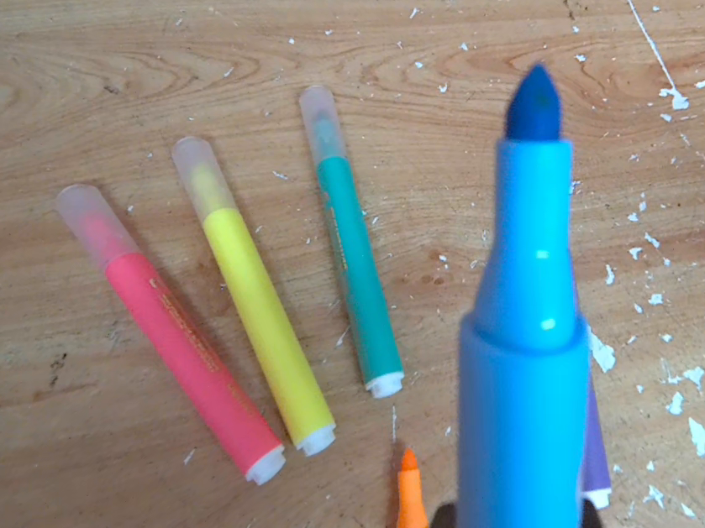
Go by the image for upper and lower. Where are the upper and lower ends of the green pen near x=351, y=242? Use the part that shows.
x=312, y=86 and x=389, y=396
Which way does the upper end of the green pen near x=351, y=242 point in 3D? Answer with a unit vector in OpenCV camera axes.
[-0.24, -0.91, 0.34]
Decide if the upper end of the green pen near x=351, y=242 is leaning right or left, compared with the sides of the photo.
Left
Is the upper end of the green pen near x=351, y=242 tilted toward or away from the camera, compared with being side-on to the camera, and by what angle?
Away by 23 degrees
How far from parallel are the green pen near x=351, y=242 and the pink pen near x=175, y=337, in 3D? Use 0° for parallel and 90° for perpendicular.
24 degrees
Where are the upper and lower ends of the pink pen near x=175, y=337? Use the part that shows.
x=69, y=186 and x=272, y=477
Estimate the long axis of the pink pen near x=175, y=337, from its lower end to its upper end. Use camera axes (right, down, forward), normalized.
[-0.61, -0.73, 0.32]
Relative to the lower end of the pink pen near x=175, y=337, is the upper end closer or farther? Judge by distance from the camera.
Farther
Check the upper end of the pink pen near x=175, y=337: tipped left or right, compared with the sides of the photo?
Left
